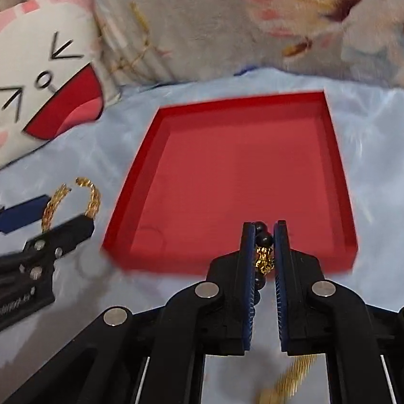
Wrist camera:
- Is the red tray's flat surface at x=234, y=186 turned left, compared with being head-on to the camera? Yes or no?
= yes
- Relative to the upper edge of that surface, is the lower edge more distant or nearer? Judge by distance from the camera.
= nearer
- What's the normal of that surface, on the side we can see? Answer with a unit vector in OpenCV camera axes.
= x=-0.26, y=-0.58, z=-0.78
